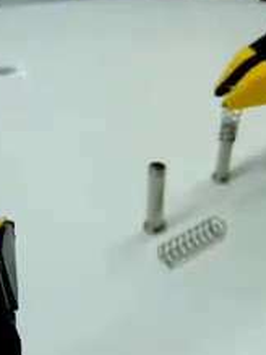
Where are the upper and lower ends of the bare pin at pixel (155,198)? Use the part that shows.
(157,161) and (154,234)
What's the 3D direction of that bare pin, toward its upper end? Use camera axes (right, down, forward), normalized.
[0.00, -0.78, -0.63]
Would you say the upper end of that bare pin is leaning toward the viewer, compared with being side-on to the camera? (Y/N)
Y
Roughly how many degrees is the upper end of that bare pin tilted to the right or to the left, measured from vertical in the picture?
Right by 2 degrees.
